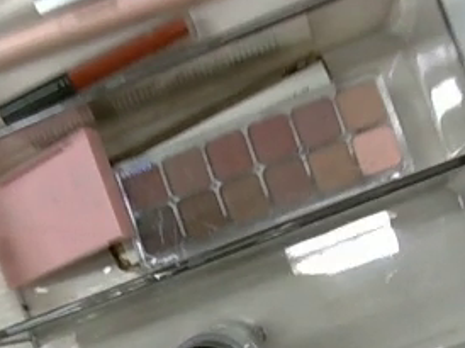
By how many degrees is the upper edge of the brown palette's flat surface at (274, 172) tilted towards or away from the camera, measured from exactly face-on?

11° away from the camera

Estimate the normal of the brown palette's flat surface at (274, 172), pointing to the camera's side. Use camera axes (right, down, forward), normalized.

(-0.08, -0.19, -0.98)

